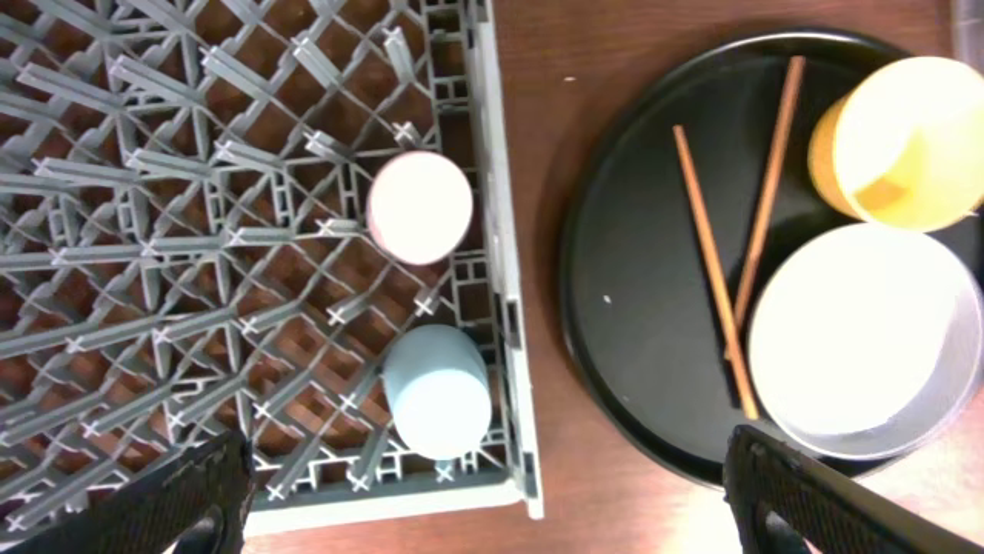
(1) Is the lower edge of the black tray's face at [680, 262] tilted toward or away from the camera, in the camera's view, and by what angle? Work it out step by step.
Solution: Normal (right, down, forward): x=0.03, y=0.10, z=-0.99
Result: Away by 4°
